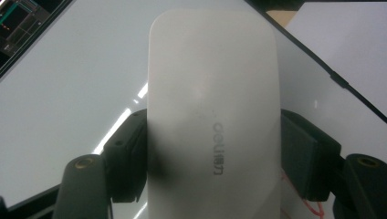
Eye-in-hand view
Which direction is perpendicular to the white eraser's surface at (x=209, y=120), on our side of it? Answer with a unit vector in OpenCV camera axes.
(0.06, -0.08, -1.00)

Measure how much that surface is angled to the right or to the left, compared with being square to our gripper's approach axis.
3 deg right

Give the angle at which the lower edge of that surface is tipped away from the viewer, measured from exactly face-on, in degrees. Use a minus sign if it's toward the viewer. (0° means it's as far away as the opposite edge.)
-1

